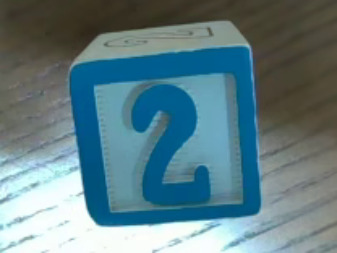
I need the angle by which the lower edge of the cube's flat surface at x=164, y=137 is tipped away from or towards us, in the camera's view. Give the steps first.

Normal (right, down, forward): [-0.01, 0.33, -0.94]
Result: 20° away.

